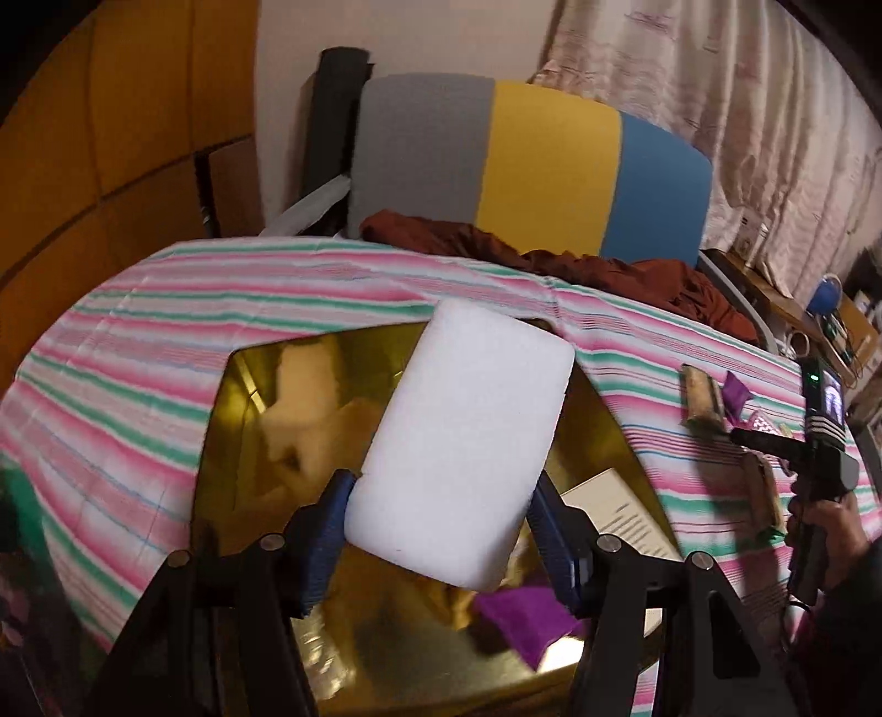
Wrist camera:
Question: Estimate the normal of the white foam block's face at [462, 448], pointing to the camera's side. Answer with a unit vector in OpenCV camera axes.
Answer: x=0.06, y=-0.38, z=-0.92

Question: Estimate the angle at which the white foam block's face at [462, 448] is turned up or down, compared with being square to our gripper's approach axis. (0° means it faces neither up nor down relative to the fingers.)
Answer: up by 33°

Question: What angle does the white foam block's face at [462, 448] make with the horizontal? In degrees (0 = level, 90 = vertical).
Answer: 25°

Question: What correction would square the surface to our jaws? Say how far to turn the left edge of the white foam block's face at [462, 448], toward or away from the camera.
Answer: turn it away from the camera by 2°

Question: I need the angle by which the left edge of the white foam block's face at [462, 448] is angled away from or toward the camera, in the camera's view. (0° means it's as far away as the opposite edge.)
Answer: toward by 7°

